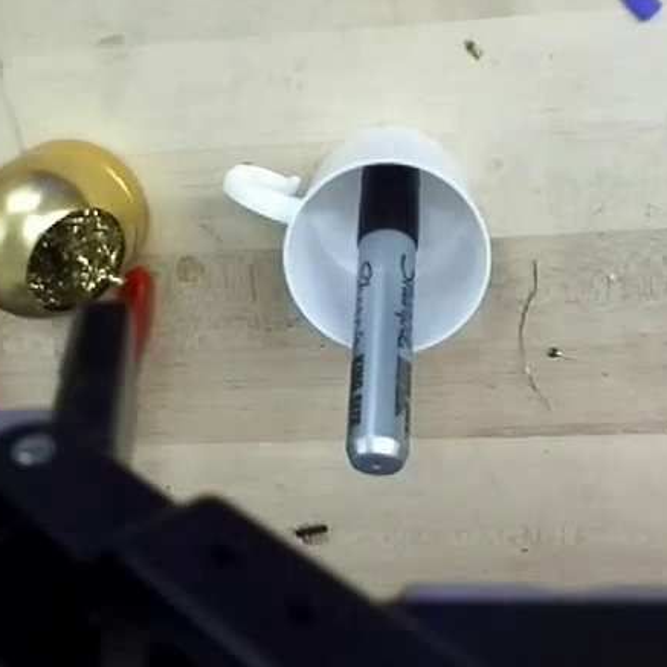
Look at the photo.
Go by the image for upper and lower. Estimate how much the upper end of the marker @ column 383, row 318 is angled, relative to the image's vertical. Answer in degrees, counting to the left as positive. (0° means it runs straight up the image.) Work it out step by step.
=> Ends: upper column 390, row 165; lower column 376, row 474
Result: -3
